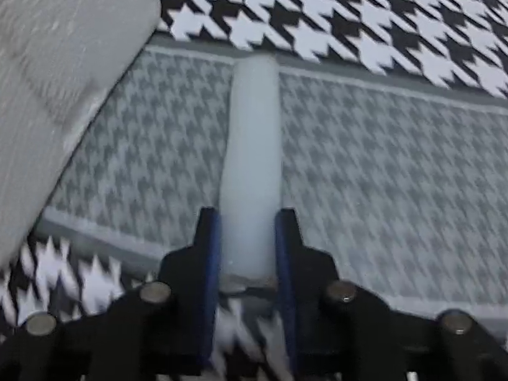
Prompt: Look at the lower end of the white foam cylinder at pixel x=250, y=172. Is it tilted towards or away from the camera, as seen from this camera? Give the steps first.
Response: Ends: lower x=243, y=289; upper x=257, y=54
Axis, upper to lower (right, down, forward): [-0.05, 0.88, -0.48]
Result: towards

